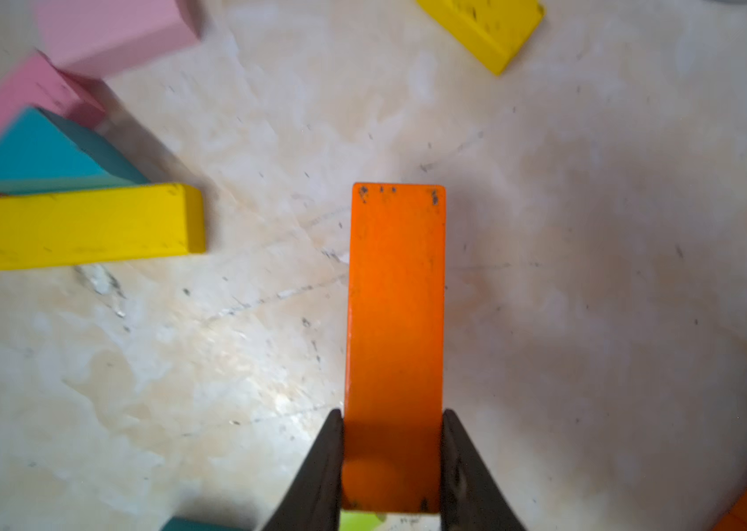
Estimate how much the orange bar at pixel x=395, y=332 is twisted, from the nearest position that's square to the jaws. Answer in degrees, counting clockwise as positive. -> 3
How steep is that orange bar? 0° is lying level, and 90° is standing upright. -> 4 degrees
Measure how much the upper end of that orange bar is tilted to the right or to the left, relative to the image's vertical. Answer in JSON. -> {"direction": "right", "degrees": 2}
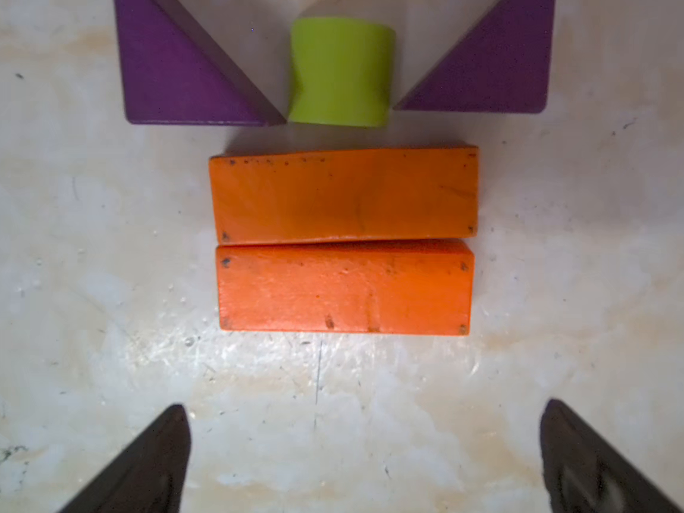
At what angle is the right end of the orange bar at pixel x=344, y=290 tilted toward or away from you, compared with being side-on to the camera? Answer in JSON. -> {"direction": "toward", "degrees": 1}
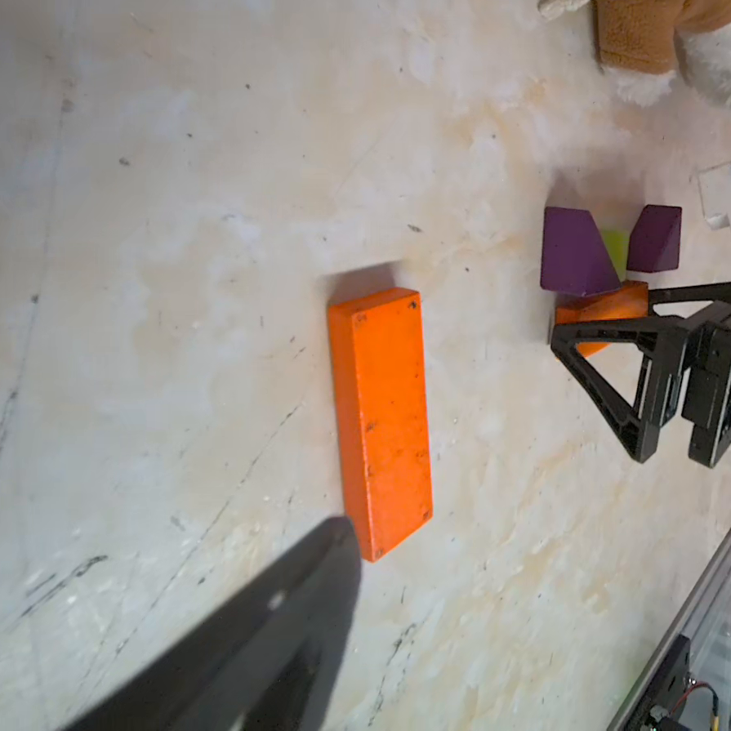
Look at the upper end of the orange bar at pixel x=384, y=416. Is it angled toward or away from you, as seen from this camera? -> Toward
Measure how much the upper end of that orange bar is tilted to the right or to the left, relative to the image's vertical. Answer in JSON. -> {"direction": "left", "degrees": 5}
